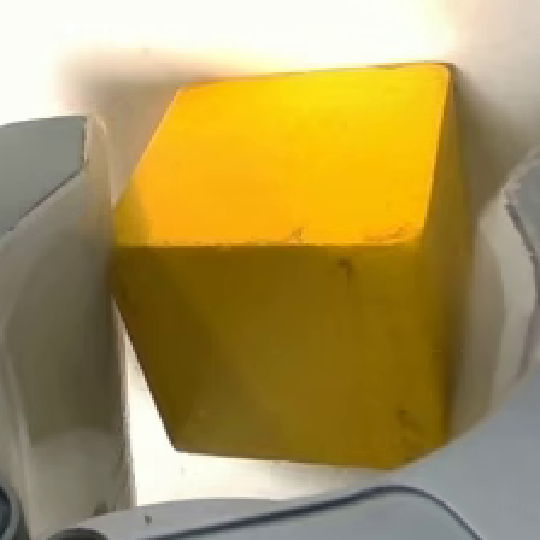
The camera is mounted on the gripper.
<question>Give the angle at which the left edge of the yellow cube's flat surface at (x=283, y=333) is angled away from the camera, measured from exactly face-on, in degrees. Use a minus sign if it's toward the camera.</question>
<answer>14</answer>
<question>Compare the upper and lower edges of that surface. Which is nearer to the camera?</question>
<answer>upper</answer>
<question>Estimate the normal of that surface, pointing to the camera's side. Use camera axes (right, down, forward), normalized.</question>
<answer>x=-0.20, y=0.58, z=-0.79</answer>
